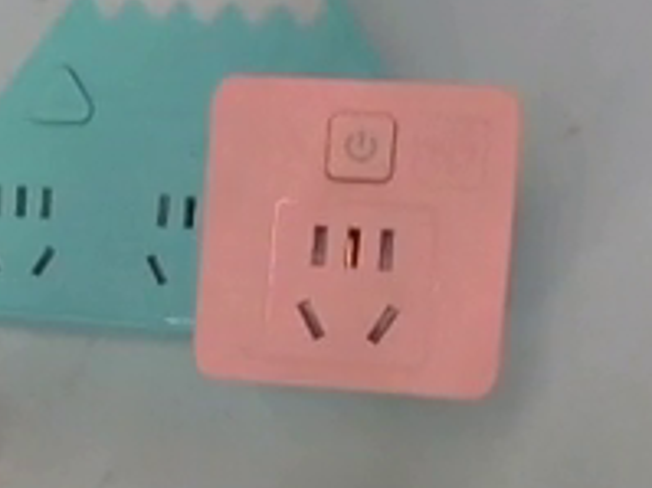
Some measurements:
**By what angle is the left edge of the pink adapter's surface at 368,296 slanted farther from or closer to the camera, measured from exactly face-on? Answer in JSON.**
{"direction": "farther", "degrees": 2}

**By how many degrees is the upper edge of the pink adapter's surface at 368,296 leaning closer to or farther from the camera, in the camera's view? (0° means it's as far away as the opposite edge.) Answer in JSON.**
{"direction": "farther", "degrees": 2}

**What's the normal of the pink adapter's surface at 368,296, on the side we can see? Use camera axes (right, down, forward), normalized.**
x=-0.06, y=-0.08, z=-0.99

